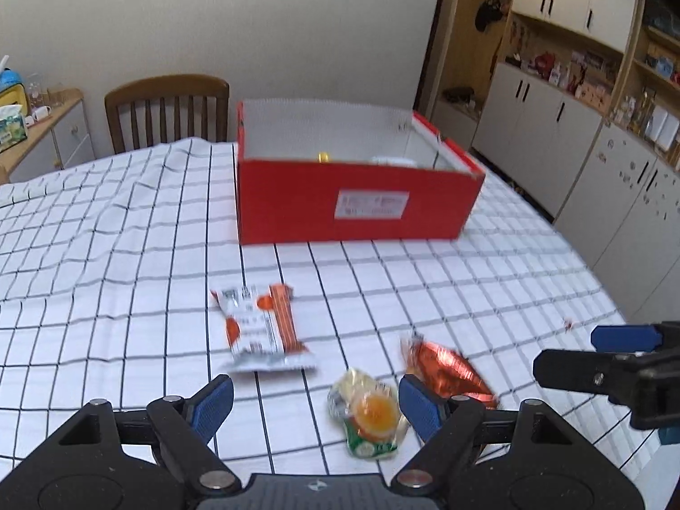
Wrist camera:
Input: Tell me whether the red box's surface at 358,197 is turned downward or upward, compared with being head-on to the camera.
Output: down
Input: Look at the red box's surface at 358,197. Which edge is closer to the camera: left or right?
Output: left
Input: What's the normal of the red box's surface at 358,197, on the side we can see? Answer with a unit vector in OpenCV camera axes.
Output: [0.22, 0.72, -0.66]
